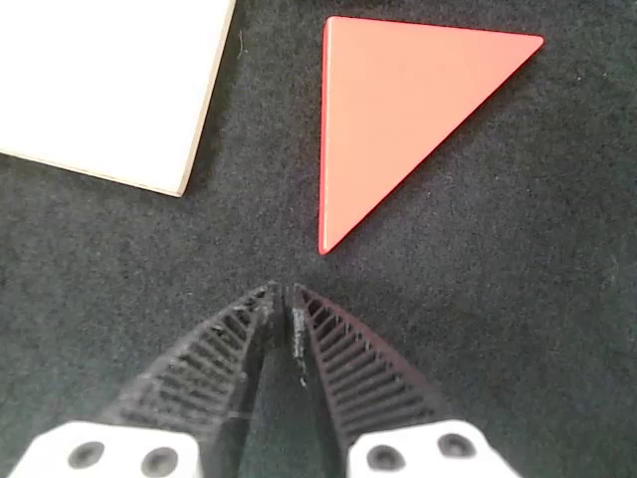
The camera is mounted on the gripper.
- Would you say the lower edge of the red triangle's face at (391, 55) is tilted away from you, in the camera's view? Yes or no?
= No
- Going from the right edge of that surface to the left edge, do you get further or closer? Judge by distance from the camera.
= Closer
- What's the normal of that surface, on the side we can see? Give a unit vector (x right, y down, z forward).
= x=0.12, y=-0.17, z=-0.98
